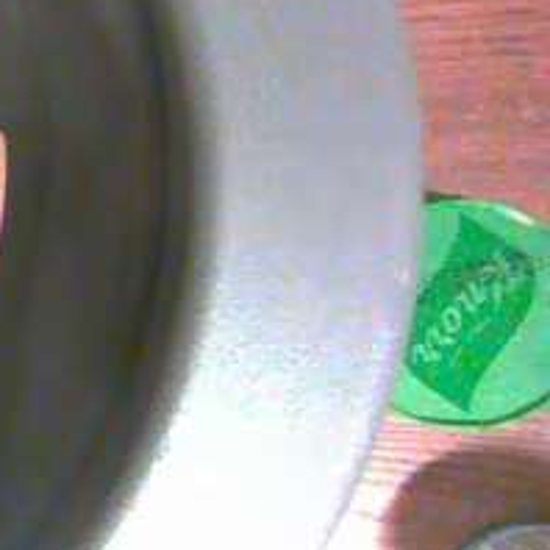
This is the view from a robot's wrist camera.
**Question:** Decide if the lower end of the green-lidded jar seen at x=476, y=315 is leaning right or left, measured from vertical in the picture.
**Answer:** left

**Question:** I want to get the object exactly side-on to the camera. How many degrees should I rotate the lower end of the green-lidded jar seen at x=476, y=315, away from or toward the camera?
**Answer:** turn it 7 degrees toward the camera

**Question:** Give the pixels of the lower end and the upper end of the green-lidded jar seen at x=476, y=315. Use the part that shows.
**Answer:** x=456, y=428 and x=496, y=203

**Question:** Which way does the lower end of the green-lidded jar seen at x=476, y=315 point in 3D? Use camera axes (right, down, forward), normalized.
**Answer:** x=-0.17, y=0.98, z=0.13

